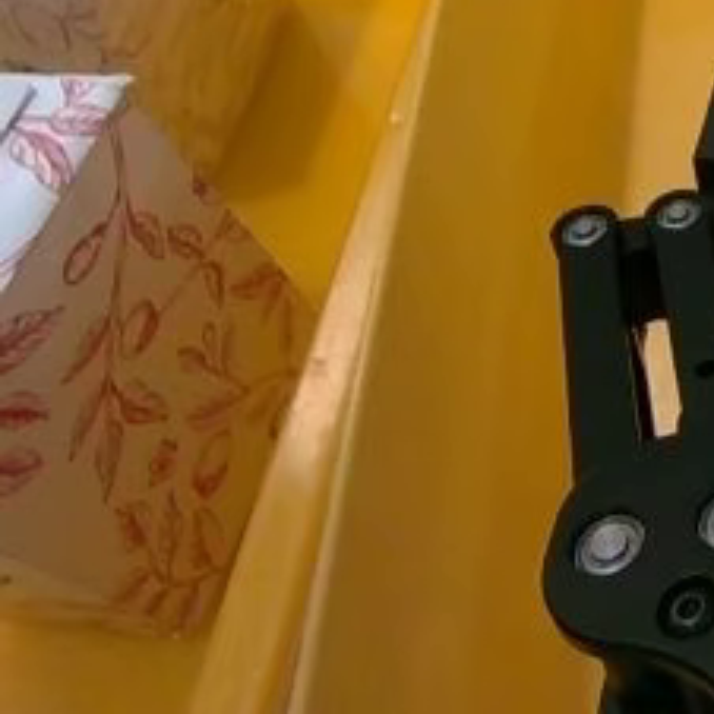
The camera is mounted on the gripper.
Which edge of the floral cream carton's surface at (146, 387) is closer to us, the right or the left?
The left edge.
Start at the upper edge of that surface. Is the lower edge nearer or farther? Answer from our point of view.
Farther.
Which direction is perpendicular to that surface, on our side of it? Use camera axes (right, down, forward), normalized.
[0.93, 0.17, -0.33]
